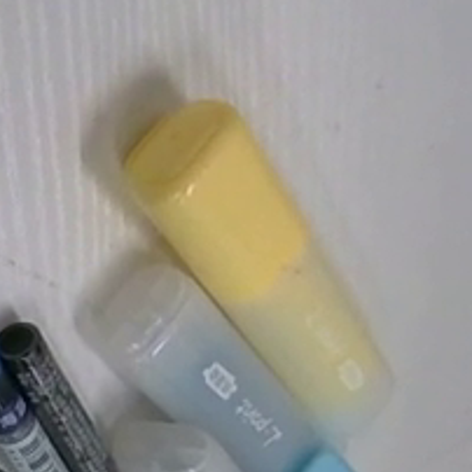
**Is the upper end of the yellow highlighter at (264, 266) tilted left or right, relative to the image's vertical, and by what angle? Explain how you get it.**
Ends: upper (165, 117); lower (372, 430)
Result: 33° left.

